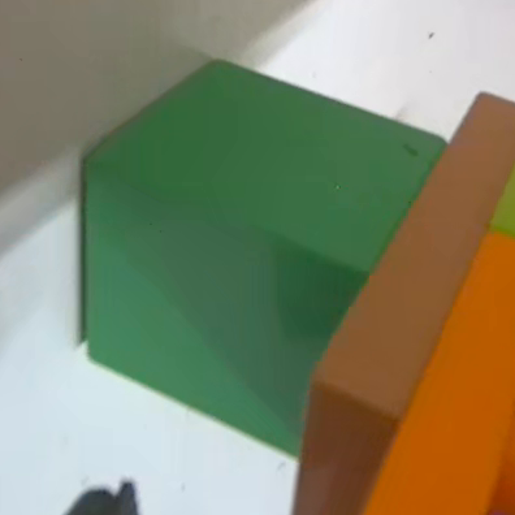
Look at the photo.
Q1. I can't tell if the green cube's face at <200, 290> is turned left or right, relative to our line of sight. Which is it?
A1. left

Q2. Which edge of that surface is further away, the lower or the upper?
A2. lower

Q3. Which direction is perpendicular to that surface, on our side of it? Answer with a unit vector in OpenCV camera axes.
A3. [-0.38, 0.52, -0.76]

